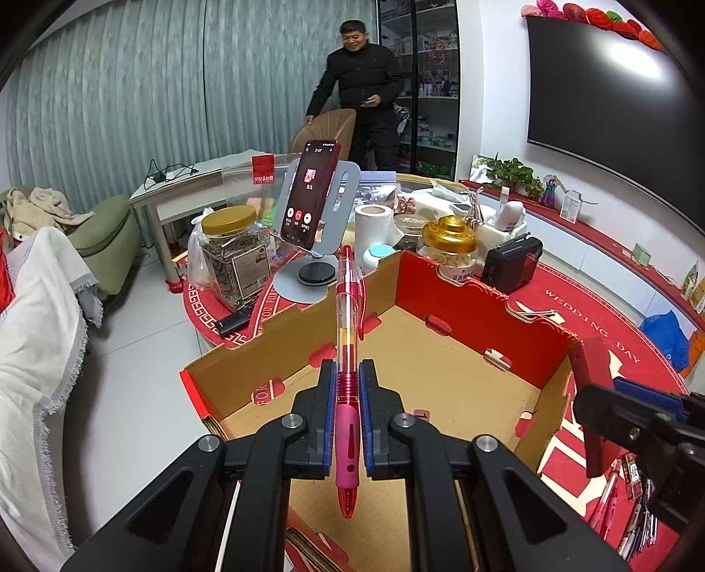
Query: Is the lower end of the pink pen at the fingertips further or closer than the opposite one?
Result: Closer.
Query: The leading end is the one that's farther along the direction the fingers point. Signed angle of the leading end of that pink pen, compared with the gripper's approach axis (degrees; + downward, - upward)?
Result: -42
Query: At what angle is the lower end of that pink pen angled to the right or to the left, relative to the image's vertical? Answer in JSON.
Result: {"direction": "none", "degrees": 0}
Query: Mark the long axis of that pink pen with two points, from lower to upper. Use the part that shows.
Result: [347, 518] and [349, 245]
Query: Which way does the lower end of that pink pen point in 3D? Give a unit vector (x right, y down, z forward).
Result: x=0.00, y=0.82, z=-0.58
